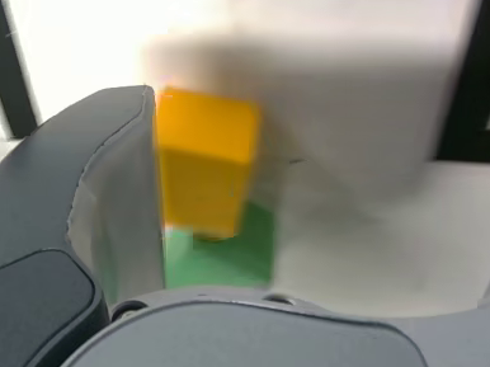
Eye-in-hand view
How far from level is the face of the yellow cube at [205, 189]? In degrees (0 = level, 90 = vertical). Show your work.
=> Normal (right, down, forward): x=-0.08, y=0.64, z=-0.77
Up: x=-0.09, y=0.65, z=-0.75
Result: 1 degree.
